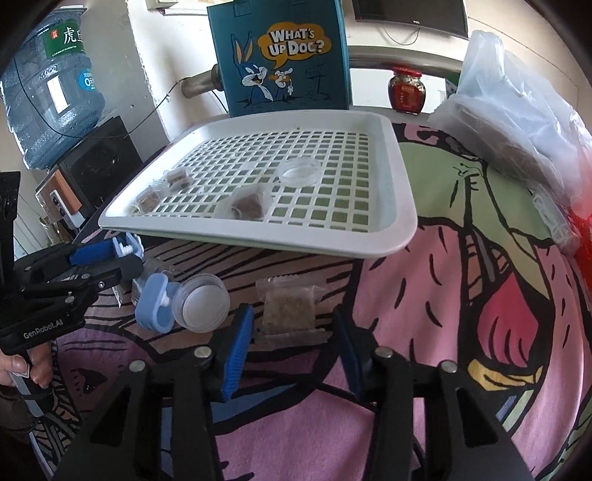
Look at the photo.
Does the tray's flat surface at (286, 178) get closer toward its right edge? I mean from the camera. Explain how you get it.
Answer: Normal (right, down, forward): (-0.13, -0.67, -0.73)
Result: yes
